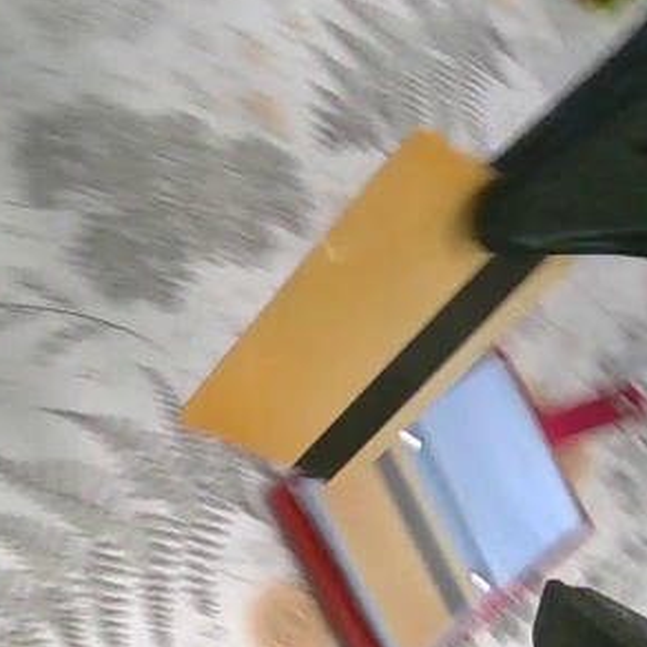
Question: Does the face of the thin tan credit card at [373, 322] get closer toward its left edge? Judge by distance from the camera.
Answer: yes

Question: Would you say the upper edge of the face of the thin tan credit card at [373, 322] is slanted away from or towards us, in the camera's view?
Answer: towards us

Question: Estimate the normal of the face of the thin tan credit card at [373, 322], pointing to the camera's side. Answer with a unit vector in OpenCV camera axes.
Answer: x=0.24, y=0.55, z=-0.80

